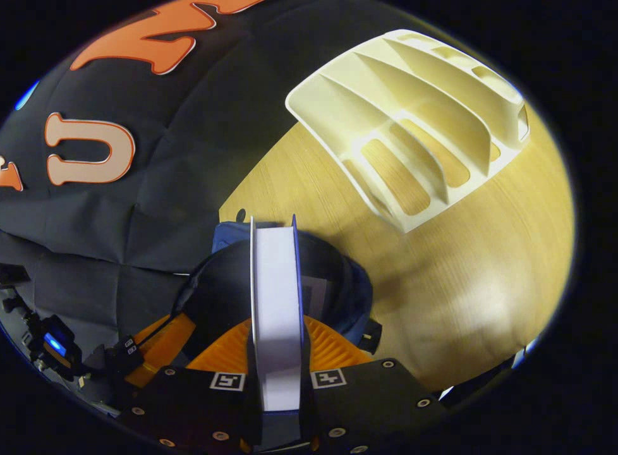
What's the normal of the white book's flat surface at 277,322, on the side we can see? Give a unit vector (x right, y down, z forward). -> x=0.12, y=-0.49, z=-0.87
